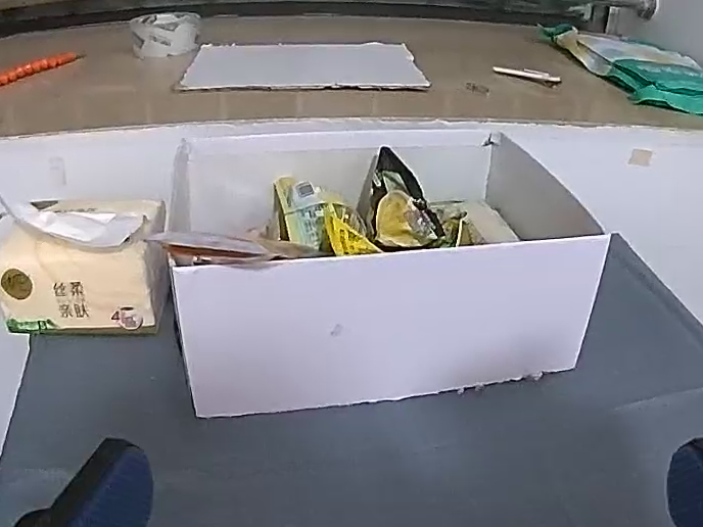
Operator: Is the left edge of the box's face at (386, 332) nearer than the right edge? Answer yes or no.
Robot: yes
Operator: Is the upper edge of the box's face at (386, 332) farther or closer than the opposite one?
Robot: closer
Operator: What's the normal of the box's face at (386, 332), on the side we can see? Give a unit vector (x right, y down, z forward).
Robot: x=0.20, y=0.54, z=-0.81
